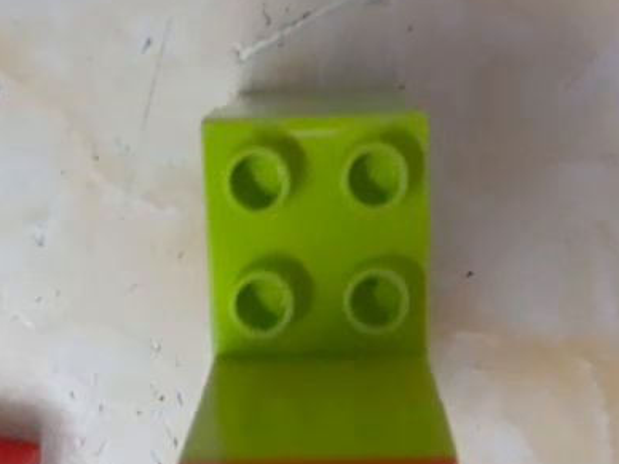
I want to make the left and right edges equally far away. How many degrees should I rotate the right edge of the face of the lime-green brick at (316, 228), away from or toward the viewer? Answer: Turn it away from the viewer by 2°.
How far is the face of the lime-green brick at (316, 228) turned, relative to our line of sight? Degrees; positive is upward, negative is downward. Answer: -4
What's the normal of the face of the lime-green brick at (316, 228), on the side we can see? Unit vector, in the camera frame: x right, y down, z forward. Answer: (-0.05, 0.06, -1.00)
